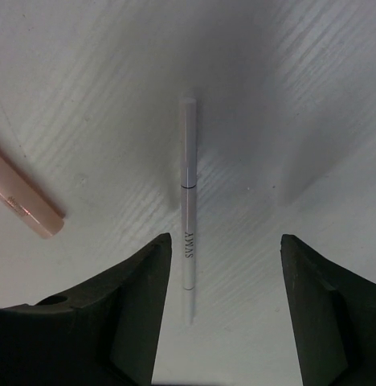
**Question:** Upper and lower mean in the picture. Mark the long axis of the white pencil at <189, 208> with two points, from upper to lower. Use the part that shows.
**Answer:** <188, 96> and <190, 323>

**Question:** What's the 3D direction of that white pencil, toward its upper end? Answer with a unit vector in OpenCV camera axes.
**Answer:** [-0.01, -0.81, -0.59]

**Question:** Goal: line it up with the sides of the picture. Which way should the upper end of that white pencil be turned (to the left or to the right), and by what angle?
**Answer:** Turn it 1 deg right

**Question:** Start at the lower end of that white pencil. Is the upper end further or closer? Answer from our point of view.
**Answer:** Closer

